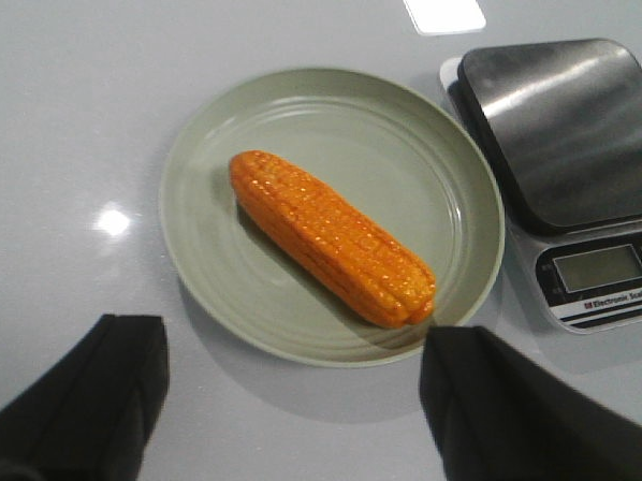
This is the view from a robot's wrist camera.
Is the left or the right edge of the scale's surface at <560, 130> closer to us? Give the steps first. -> Normal (right, down, forward): x=0.17, y=-0.44, z=-0.88
Result: The left edge.
